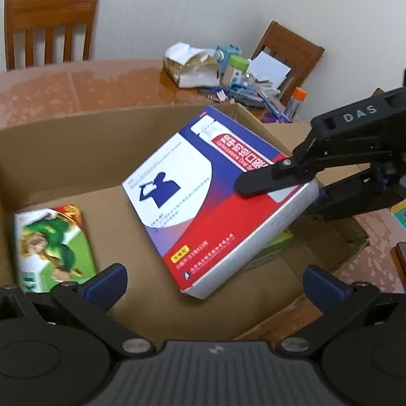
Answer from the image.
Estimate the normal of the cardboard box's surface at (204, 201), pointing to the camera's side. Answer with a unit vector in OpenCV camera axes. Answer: x=-0.43, y=-0.45, z=-0.78
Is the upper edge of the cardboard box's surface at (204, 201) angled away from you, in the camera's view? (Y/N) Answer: Y
